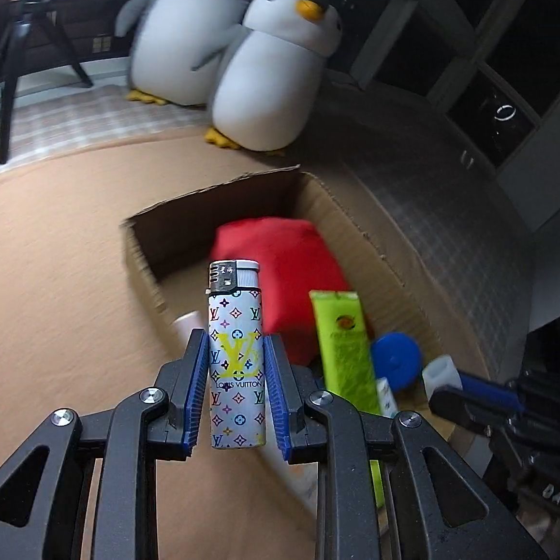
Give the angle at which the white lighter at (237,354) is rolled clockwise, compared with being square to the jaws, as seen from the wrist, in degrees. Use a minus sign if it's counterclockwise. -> -2
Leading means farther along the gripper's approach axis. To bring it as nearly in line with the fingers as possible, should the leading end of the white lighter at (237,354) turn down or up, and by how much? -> Turn it down by 54°.
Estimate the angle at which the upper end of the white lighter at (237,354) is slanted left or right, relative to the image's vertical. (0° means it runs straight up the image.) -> Left by 2°.
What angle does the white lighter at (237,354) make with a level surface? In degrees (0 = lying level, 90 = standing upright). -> 11°.
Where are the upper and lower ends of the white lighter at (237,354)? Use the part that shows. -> (234,260) and (239,448)
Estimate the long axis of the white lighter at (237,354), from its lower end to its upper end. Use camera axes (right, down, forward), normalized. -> (-0.07, -0.96, 0.28)
